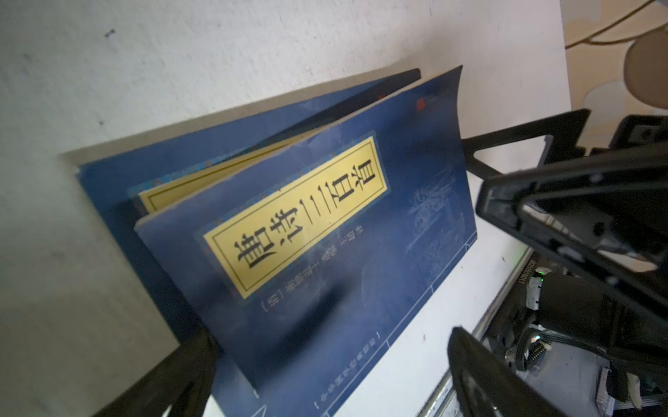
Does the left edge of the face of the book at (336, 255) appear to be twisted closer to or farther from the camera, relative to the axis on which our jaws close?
Closer.
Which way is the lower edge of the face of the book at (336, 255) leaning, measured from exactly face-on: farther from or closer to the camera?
Farther.
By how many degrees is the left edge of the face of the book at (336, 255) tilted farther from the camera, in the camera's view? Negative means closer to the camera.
-34
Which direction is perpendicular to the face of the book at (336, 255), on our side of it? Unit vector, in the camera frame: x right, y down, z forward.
[0.52, 0.11, -0.84]
